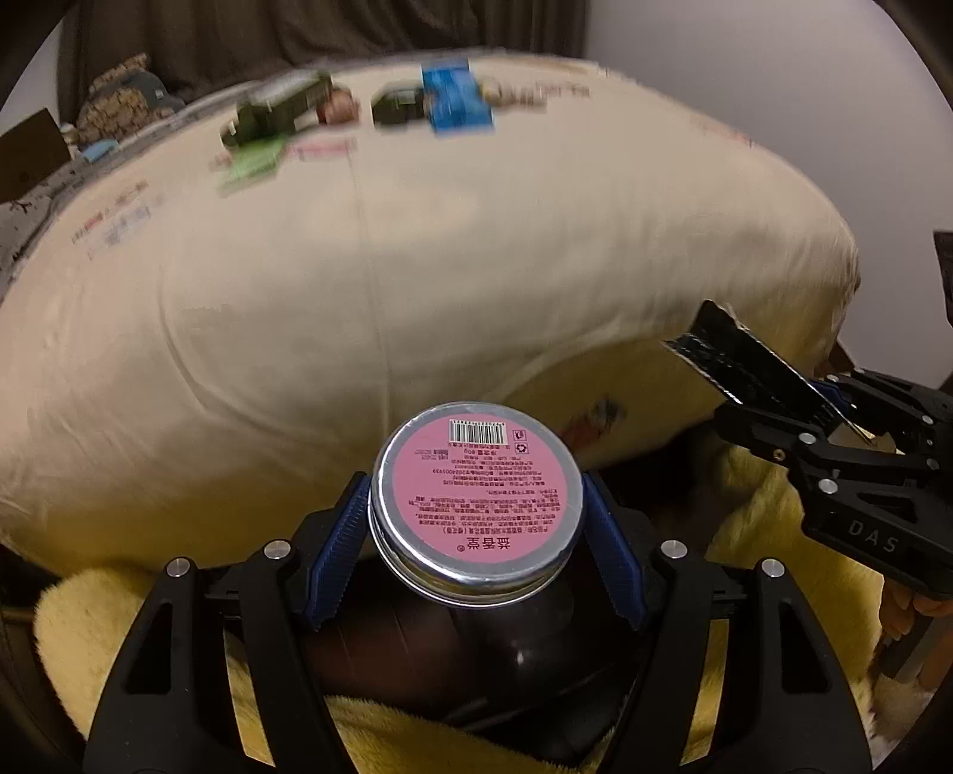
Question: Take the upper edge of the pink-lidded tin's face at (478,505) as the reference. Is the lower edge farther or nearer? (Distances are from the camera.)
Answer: Nearer.

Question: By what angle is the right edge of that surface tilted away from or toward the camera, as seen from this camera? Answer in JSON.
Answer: {"direction": "away", "degrees": 6}

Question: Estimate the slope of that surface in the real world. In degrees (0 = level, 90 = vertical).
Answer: 11 degrees.

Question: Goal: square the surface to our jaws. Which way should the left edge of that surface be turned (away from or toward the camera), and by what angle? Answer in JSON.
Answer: {"turn": "away", "degrees": 5}

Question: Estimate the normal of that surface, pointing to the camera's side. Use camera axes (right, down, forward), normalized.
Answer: [0.10, -0.69, -0.72]

